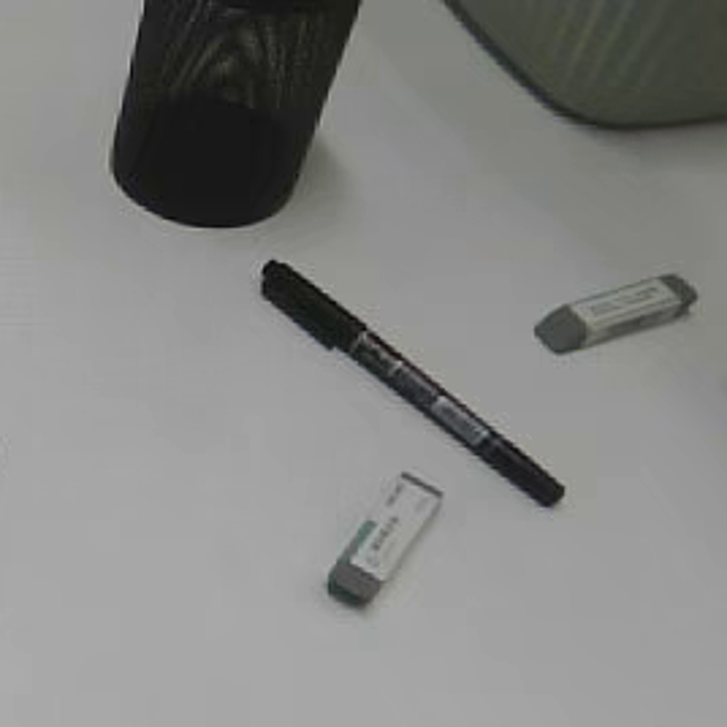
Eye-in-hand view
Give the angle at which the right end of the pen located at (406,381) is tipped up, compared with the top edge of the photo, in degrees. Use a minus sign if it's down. -38
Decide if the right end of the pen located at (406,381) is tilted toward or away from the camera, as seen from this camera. toward the camera
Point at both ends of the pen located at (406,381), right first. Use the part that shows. (558,499) and (263,268)
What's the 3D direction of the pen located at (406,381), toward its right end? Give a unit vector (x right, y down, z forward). x=0.73, y=0.62, z=-0.30
